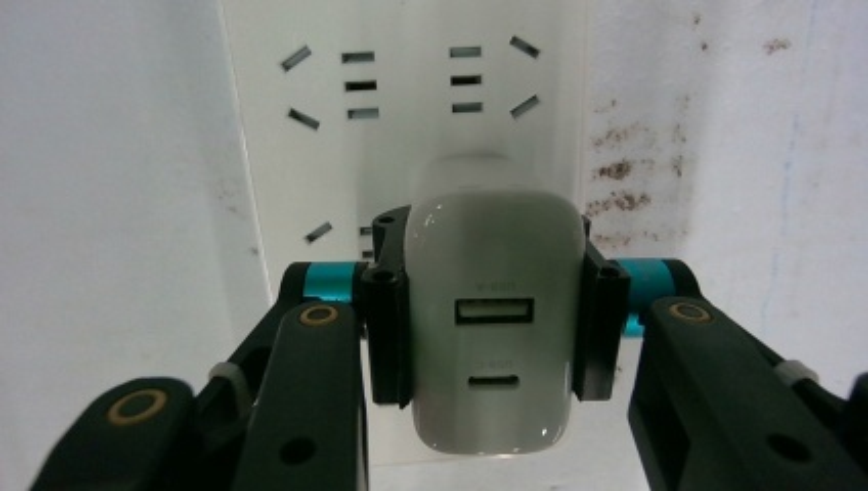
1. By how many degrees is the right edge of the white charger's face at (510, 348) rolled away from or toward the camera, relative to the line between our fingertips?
0 deg
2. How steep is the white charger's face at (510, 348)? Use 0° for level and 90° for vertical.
6 deg
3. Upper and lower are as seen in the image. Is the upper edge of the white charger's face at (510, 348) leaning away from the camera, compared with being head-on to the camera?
no
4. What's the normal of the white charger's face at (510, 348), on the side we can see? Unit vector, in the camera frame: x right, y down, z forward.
(0.00, 0.22, -0.98)
